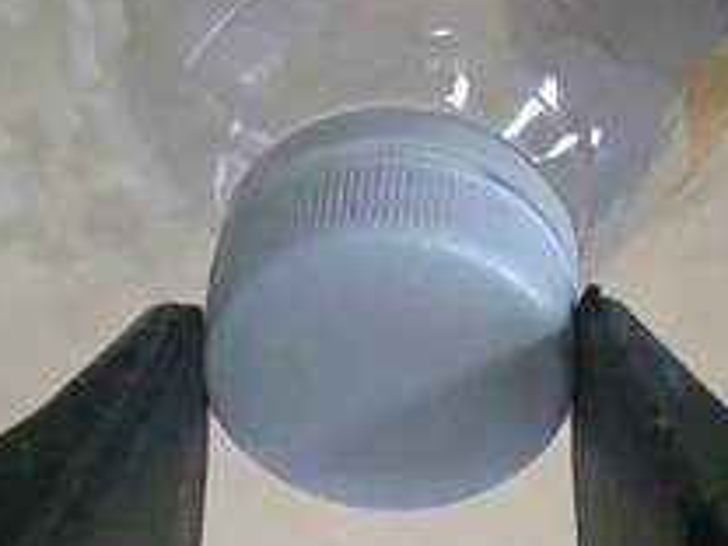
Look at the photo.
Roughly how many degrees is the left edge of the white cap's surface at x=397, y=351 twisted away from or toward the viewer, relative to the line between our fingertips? toward by 2 degrees
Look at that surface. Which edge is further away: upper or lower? lower
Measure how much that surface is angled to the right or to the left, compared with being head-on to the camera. right by 2 degrees
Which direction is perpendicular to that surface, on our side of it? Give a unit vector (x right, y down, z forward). x=0.01, y=0.56, z=-0.83
